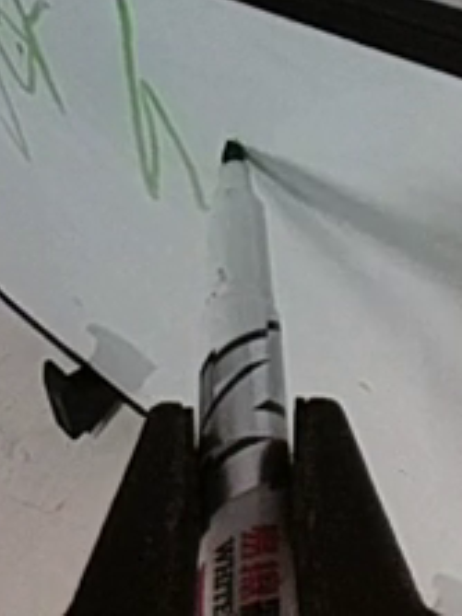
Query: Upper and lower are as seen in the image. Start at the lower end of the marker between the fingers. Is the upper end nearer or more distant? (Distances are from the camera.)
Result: more distant
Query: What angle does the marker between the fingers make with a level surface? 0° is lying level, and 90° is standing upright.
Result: 26°
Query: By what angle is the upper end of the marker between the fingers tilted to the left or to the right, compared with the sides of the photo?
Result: 1° left
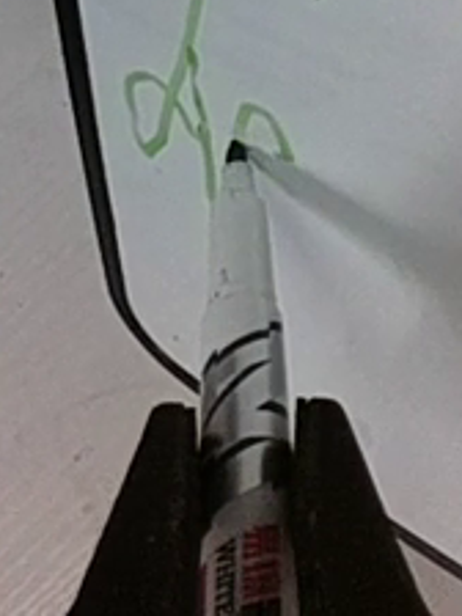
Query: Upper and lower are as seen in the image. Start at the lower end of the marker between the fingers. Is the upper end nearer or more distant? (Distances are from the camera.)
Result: more distant
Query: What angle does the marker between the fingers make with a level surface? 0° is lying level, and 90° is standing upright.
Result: 26°
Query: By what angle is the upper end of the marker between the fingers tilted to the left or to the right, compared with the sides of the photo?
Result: 1° left
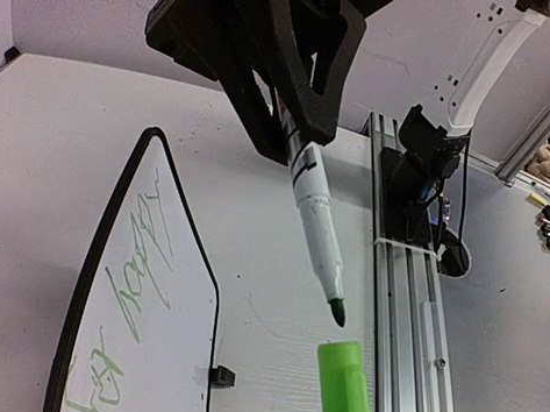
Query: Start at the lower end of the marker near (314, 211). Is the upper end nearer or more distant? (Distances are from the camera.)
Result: more distant
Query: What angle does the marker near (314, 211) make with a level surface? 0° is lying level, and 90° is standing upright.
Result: 13°
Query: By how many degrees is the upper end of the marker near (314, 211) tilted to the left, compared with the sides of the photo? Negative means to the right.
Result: 14
